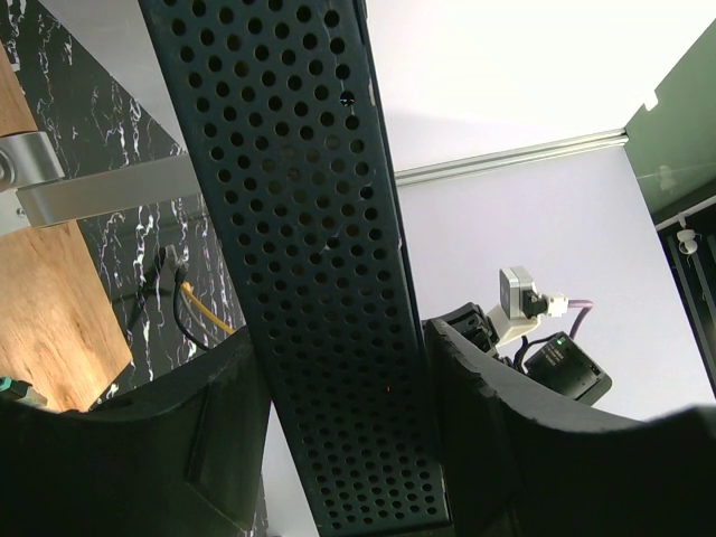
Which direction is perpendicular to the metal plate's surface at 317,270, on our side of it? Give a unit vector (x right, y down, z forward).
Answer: [-0.02, 0.37, -0.93]
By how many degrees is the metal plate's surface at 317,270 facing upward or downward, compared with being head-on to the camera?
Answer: down by 22 degrees
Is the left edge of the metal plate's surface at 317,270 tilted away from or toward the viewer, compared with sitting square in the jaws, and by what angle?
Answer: away by 1 degree
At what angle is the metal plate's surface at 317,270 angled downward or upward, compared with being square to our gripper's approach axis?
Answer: up by 28 degrees
